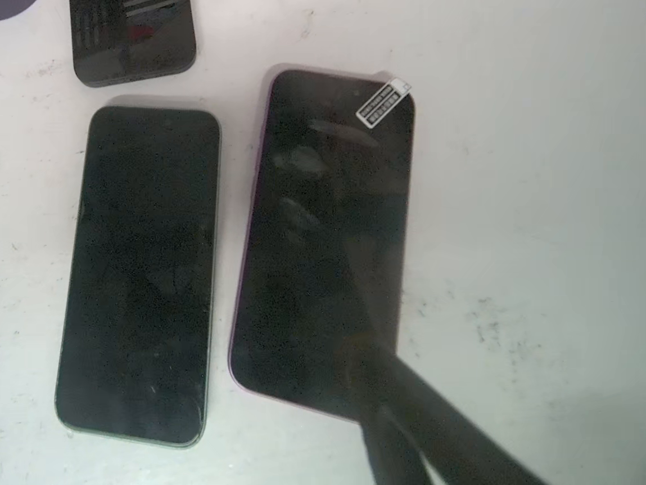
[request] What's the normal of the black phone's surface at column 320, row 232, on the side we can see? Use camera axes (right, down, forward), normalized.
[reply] x=0.26, y=0.01, z=-0.96
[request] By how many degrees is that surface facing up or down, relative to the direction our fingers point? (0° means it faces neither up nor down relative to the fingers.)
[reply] Up by 39°
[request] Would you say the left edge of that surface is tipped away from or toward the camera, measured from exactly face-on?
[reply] Toward the camera
